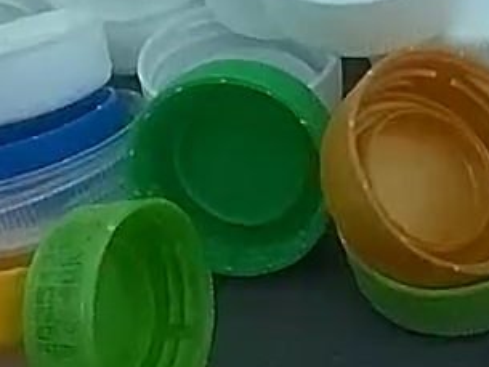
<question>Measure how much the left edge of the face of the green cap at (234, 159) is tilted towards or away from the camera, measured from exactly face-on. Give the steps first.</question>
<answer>Normal (right, down, forward): x=-0.28, y=0.23, z=-0.93
Result: away by 17°</answer>
